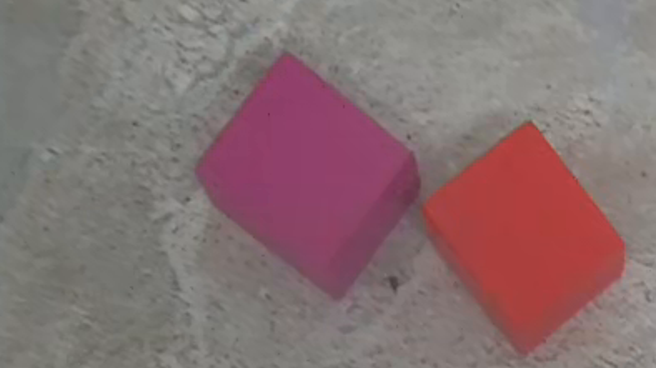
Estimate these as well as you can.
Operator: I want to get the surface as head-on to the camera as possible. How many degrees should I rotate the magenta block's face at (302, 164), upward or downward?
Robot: turn it 26 degrees downward
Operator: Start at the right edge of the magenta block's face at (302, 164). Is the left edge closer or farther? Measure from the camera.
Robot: farther
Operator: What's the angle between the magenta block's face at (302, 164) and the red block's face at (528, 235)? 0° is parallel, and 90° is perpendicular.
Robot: 1 degree
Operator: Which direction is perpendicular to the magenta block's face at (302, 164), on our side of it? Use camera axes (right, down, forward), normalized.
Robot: [-0.15, -0.43, -0.89]
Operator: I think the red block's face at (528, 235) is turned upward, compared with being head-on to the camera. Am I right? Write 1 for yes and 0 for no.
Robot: 1
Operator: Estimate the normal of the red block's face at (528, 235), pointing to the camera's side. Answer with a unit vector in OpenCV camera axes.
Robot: [-0.14, -0.42, -0.90]
